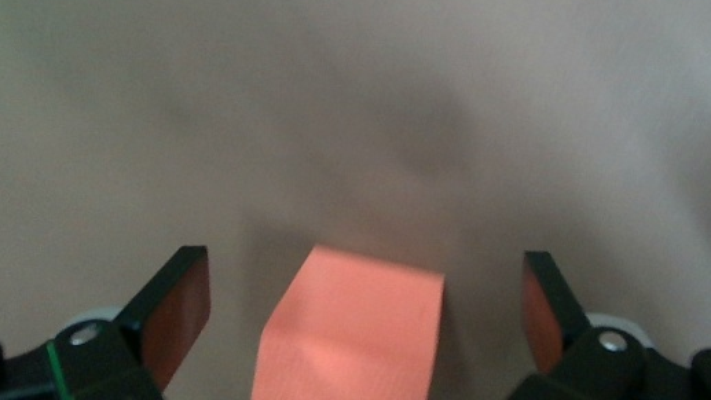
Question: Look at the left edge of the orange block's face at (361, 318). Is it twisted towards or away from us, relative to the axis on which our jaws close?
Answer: towards us

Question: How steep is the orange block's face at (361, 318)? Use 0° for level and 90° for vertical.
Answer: 88 degrees

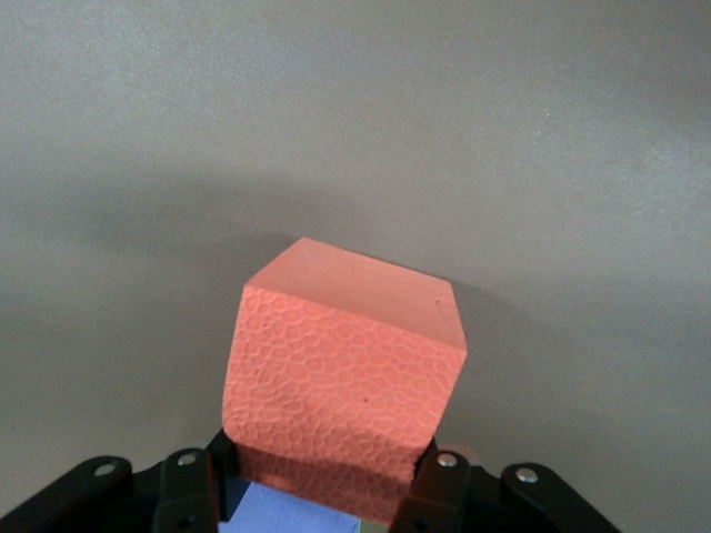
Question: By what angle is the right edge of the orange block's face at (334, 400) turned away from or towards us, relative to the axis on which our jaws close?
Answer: towards us by 6 degrees

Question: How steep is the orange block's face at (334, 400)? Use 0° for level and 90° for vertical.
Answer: 2 degrees

